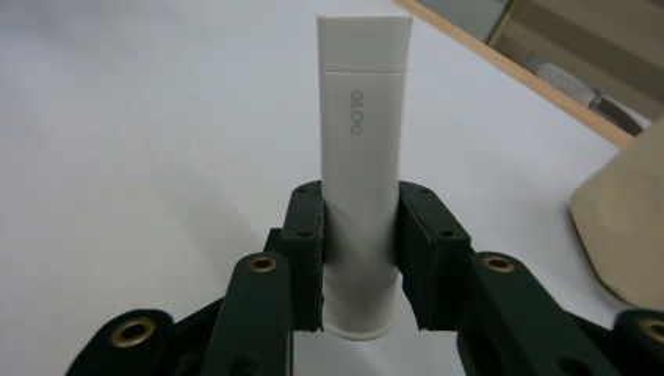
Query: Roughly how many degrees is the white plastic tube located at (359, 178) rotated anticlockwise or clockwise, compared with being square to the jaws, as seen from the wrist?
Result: 2° anticlockwise
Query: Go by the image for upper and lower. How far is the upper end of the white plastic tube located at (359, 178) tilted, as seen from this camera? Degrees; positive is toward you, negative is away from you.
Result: 22
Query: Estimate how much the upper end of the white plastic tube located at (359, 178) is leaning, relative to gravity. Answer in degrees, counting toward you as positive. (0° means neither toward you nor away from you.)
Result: -25
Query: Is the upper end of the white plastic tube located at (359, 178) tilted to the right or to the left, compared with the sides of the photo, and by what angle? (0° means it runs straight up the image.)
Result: 0°
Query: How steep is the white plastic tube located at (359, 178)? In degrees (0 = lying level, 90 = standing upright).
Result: 57°
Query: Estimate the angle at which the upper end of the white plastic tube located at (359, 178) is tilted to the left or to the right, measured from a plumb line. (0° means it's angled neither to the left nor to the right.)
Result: 24° left
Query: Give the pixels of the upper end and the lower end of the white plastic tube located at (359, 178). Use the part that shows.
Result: (360, 15) and (358, 338)
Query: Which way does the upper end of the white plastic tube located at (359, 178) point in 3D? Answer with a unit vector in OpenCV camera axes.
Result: x=-0.02, y=-0.95, z=-0.33
